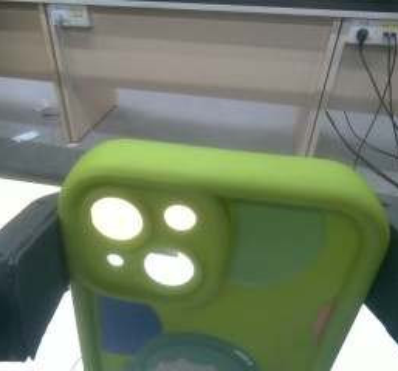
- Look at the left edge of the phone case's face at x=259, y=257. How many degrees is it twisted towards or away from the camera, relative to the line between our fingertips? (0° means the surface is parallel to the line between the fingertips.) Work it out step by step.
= Normal (right, down, forward): (-0.04, 0.39, -0.92)
Line between the fingertips: (1.00, 0.01, 0.08)
Result: Away from the camera by 6 degrees.
